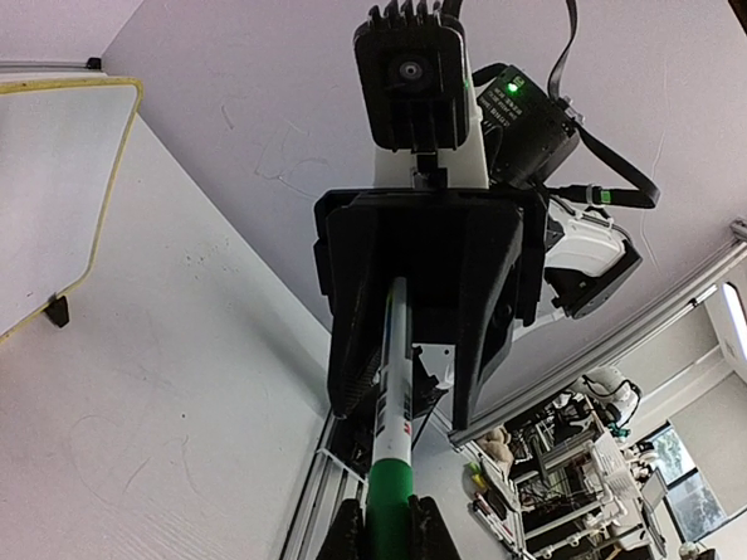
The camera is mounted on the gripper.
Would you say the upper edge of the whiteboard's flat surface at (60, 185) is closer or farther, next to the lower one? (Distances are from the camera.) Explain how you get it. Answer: Normal (right, down, forward): [0.85, 0.51, 0.14]
Result: Closer.
